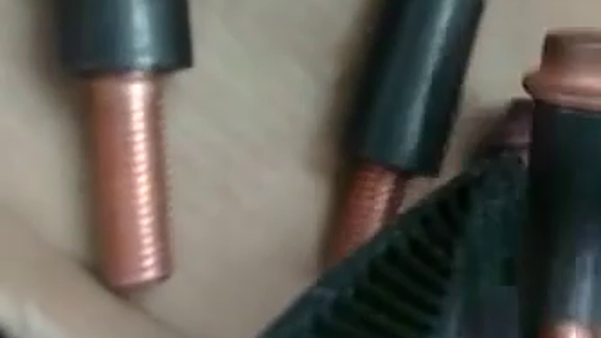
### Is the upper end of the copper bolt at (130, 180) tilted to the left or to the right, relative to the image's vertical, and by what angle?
4° left

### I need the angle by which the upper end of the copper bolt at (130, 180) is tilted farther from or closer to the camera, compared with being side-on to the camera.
3° closer

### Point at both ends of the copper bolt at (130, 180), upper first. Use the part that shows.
(122, 74) and (138, 289)

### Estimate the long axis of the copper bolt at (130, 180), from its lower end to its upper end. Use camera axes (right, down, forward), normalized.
[-0.10, -0.99, -0.07]

